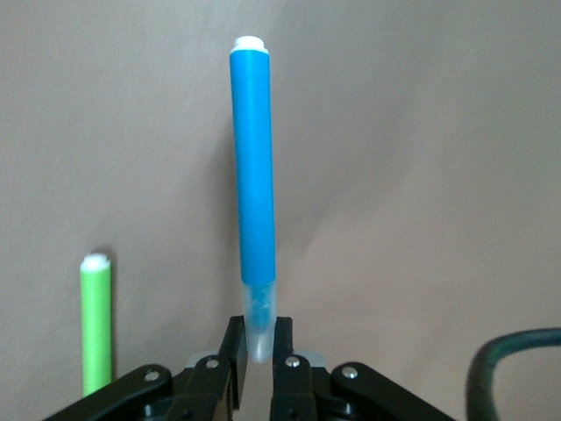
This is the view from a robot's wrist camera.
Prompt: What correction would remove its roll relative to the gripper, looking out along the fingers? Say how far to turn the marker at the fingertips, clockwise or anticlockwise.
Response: 0°

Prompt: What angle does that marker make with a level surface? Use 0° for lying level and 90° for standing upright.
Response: 7°

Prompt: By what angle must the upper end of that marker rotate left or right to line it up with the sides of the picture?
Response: turn it 2° right

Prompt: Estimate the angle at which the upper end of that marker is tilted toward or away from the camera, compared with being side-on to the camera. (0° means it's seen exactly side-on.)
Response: 17° toward the camera

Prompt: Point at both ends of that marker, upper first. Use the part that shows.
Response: [249, 36] and [261, 361]

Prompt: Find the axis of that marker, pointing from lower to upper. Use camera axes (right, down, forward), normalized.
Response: x=-0.02, y=-0.96, z=-0.27

